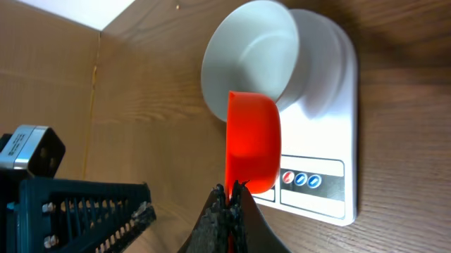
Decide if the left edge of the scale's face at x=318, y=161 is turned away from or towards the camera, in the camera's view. away
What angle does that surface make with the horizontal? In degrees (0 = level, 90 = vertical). 8 deg
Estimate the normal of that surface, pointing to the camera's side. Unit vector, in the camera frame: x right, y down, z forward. (-0.69, 0.04, -0.72)
